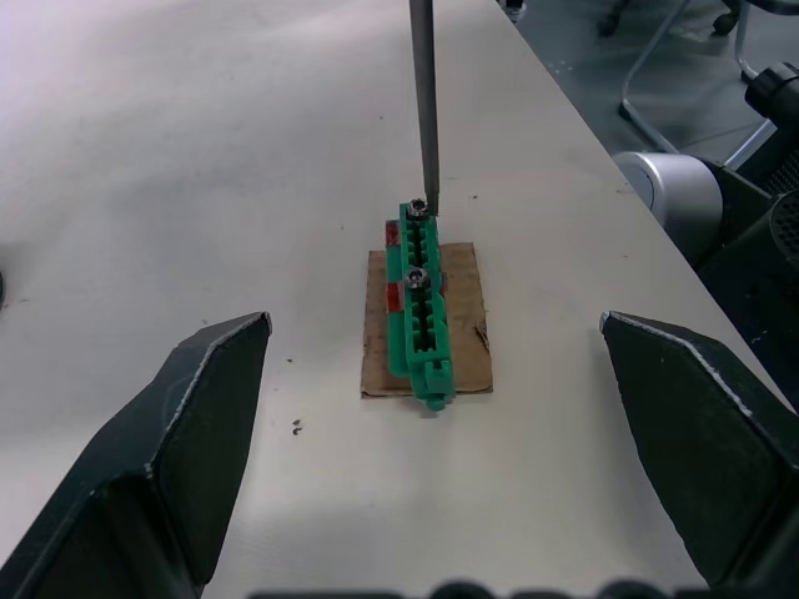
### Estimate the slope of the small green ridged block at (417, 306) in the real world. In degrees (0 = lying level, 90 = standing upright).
7 degrees

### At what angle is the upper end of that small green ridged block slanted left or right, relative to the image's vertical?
Left by 4 degrees

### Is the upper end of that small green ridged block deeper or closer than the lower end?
Deeper

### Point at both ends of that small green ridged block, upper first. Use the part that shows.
(409, 200) and (424, 412)

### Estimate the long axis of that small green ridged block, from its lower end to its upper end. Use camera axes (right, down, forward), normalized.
x=-0.05, y=-0.87, z=0.48

